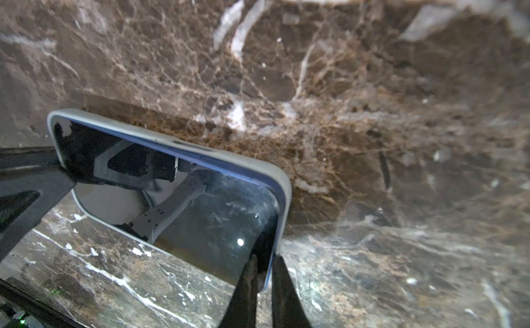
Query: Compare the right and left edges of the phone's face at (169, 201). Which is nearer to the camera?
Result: The right edge.
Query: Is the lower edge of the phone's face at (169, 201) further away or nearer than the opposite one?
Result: Further away.
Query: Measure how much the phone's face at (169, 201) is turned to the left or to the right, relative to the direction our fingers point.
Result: To the left by 14 deg.
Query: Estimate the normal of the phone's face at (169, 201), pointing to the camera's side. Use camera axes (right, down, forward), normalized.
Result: (-0.22, 0.34, -0.91)
